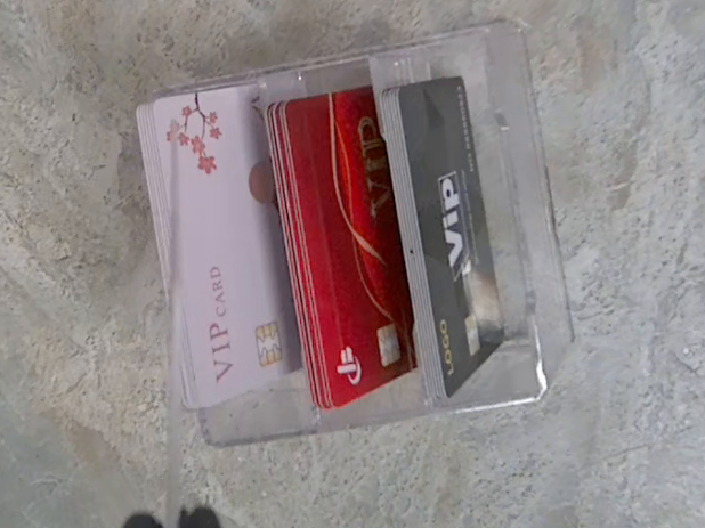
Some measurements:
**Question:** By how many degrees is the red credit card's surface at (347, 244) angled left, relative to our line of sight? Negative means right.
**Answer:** -46

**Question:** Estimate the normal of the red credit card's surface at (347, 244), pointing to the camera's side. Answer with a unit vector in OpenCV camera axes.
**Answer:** (0.72, 0.04, -0.69)

